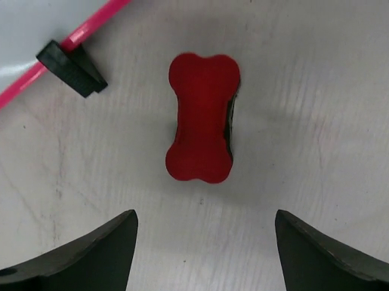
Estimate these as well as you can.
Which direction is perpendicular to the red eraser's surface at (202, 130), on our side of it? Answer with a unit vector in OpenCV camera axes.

[-0.14, 0.17, -0.97]

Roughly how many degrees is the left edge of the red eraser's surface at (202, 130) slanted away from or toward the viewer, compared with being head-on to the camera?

Away by 7 deg.

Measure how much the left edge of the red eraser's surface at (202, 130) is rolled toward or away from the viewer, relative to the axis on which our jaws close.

Away by 6 deg.

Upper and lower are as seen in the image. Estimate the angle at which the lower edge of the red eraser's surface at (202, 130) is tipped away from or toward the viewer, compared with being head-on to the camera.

Away by 7 deg.

